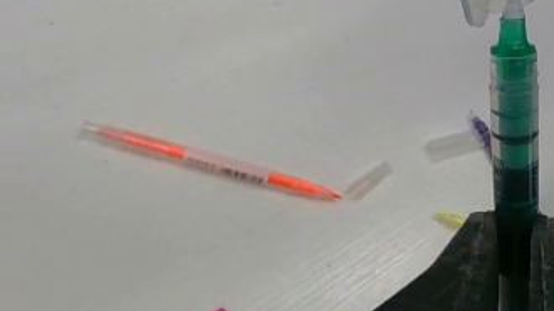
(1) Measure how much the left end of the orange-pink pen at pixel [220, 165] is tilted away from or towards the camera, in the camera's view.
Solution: Away by 4 degrees.
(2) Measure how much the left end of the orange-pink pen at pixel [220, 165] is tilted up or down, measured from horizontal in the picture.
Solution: Up by 16 degrees.
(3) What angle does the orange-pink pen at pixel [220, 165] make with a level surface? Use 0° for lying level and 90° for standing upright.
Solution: 0 degrees.
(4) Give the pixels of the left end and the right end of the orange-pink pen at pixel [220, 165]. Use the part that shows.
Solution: [82, 126] and [340, 198]
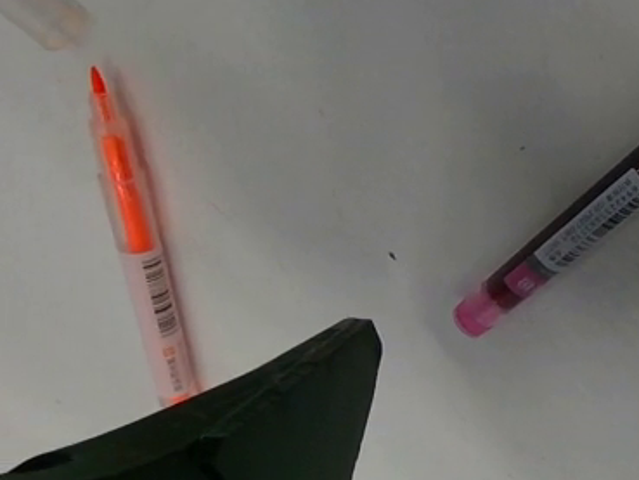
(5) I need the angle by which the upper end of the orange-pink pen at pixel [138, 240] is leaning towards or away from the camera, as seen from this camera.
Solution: Towards by 30 degrees.
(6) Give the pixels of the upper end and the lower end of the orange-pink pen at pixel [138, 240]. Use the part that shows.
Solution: [94, 68] and [180, 402]
